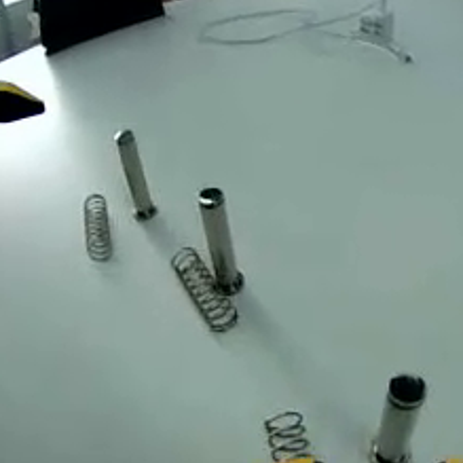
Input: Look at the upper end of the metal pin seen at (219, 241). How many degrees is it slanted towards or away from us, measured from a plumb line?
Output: 1 deg towards
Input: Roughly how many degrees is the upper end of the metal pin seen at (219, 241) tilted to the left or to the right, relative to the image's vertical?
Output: 12 deg left
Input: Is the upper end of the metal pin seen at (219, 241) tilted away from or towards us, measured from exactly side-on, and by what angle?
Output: 43 deg towards
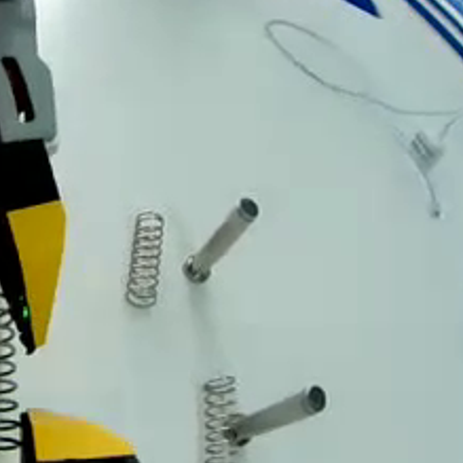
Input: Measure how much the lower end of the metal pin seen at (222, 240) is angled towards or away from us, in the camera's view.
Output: 44 deg away
